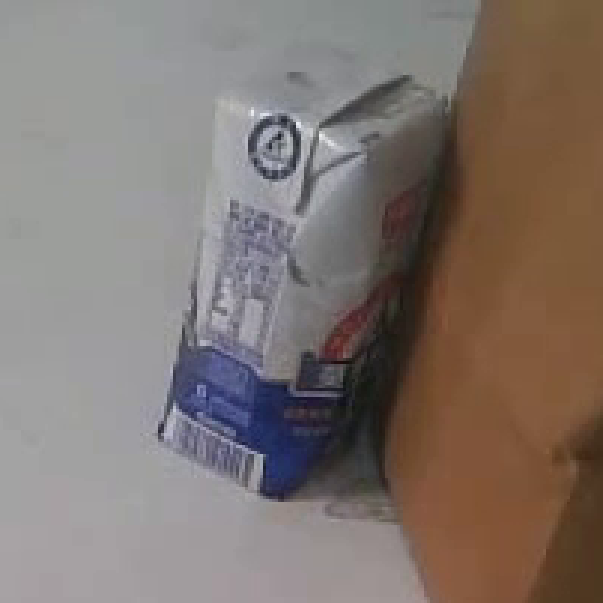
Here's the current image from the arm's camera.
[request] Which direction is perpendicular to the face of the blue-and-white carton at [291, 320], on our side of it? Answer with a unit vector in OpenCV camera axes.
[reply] (-0.30, 0.46, -0.84)
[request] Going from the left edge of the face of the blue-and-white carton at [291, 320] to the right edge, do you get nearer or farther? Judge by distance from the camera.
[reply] nearer
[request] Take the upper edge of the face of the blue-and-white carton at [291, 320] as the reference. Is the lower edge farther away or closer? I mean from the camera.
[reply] farther away
